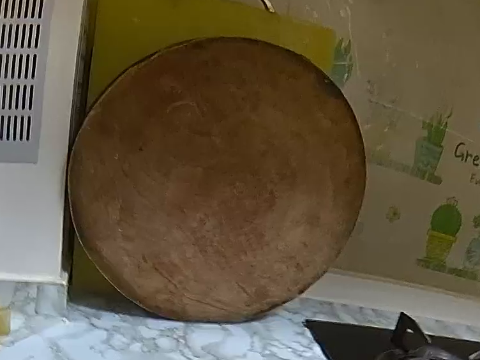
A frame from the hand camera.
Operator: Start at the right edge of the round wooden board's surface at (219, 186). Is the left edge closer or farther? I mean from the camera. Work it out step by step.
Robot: Normal (right, down, forward): [0.31, 0.26, -0.91]
Result: closer
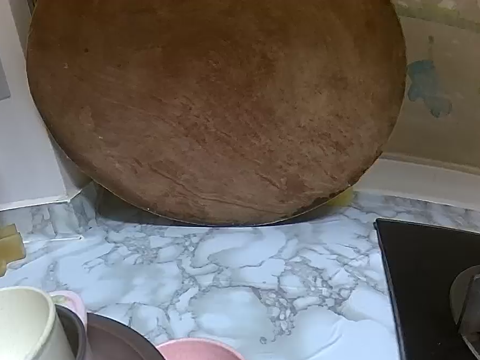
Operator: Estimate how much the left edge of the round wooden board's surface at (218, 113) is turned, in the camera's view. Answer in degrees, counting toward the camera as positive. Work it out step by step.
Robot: Normal (right, down, forward): [-0.08, 0.39, -0.92]
Result: -7
